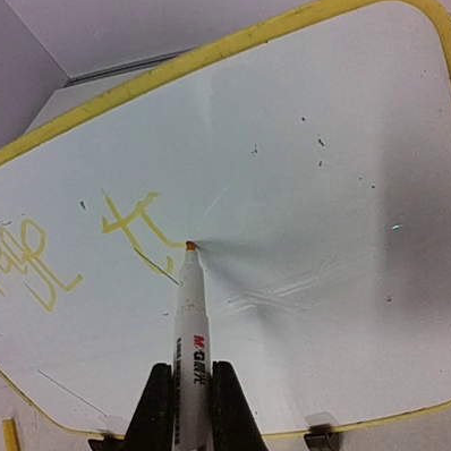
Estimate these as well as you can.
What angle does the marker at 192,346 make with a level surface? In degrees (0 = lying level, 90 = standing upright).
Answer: 23 deg.
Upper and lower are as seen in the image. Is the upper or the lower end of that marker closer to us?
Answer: The lower end.
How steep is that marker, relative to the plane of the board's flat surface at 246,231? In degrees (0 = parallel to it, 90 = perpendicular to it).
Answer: 75 deg.
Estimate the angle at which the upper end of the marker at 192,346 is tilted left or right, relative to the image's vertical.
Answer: 1 deg left.
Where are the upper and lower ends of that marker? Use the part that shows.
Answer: 190,241 and 193,450
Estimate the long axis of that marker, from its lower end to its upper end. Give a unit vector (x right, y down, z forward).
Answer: (-0.09, -0.47, 0.88)
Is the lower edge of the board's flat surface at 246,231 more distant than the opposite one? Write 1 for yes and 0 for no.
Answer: 1
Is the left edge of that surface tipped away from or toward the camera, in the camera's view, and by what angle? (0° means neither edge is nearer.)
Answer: 8 deg away from the camera.
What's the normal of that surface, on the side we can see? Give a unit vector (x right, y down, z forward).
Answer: (-0.16, 0.54, -0.83)
